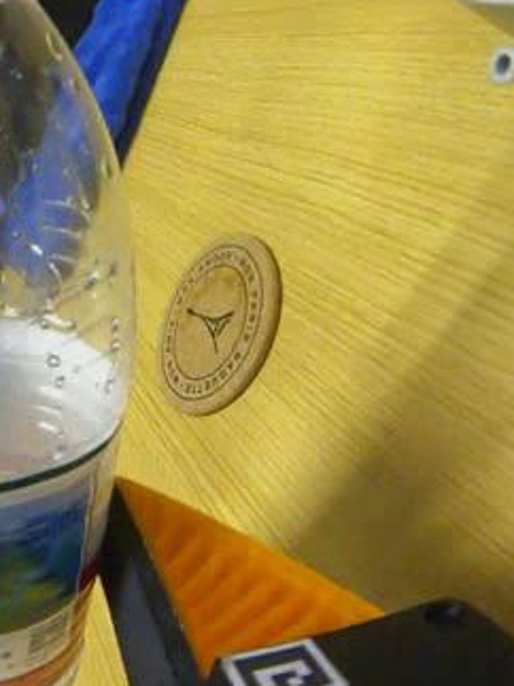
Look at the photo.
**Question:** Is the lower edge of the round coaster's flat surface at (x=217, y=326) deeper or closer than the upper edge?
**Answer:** closer

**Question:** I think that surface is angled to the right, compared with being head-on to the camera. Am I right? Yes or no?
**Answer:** no

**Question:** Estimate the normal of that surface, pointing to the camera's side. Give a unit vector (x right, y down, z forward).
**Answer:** (-0.77, -0.20, -0.61)

